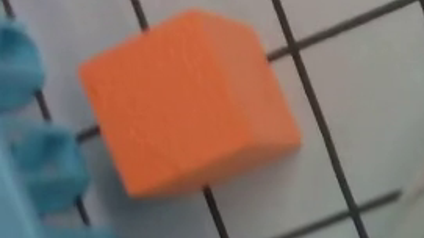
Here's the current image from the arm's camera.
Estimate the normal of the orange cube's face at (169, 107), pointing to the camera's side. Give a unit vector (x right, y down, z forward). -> [-0.48, -0.07, -0.87]
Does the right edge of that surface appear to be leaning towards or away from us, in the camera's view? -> towards
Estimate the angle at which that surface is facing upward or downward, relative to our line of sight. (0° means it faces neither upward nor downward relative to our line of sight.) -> 5° up
